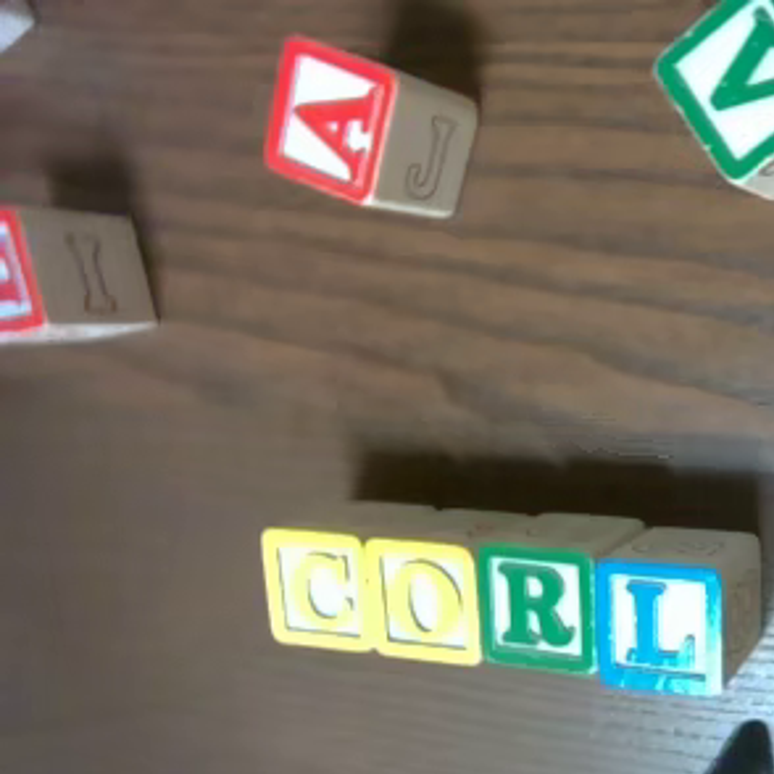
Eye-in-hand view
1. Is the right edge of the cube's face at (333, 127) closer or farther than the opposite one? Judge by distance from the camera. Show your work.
Normal (right, down, forward): (-0.64, 0.12, -0.76)
Result: Closer
